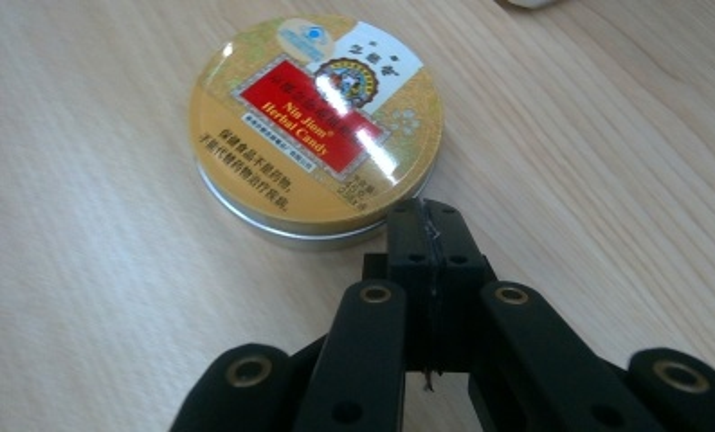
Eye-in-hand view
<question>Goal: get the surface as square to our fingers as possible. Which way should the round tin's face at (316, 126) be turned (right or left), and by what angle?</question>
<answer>turn it 8° left</answer>
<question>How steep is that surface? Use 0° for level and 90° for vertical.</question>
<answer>2°</answer>
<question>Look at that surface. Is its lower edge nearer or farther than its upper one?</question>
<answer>nearer</answer>
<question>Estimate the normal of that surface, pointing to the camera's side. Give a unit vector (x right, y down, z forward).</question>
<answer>x=0.06, y=-0.32, z=-0.95</answer>
